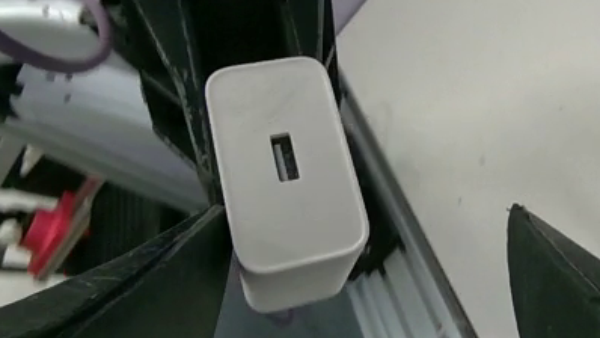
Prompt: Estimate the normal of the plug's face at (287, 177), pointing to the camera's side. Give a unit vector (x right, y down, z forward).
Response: (0.03, -0.37, -0.93)

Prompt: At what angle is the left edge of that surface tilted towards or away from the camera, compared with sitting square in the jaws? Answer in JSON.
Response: {"direction": "towards", "degrees": 10}

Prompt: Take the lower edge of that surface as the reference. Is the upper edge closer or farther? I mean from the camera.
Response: farther

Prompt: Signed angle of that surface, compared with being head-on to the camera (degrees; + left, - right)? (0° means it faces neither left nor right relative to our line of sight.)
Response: -1

